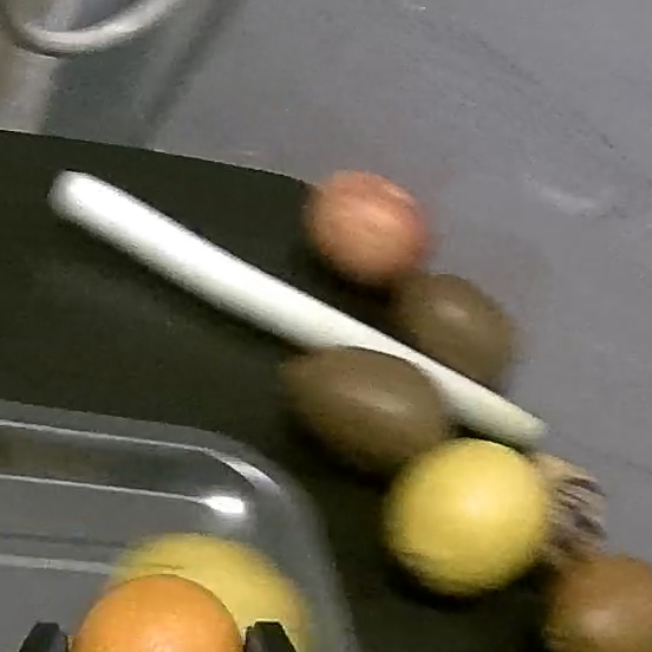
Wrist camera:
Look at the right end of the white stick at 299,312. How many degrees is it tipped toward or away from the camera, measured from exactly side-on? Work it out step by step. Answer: Ends: right 545,440; left 47,195
Axis, left to right (right, down, forward): (0.89, 0.44, 0.13)
Result: 6° away from the camera
